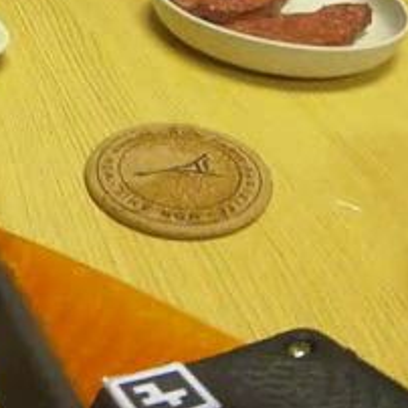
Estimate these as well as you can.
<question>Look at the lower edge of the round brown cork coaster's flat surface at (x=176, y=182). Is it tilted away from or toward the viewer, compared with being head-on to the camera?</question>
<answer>Toward the viewer</answer>
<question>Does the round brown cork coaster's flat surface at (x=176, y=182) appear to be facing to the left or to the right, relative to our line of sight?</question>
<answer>To the right</answer>
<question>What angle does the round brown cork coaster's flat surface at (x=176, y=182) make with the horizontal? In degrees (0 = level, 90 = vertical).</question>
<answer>3°</answer>
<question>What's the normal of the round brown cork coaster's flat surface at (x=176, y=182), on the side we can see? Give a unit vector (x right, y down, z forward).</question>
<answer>x=0.21, y=-0.74, z=-0.64</answer>
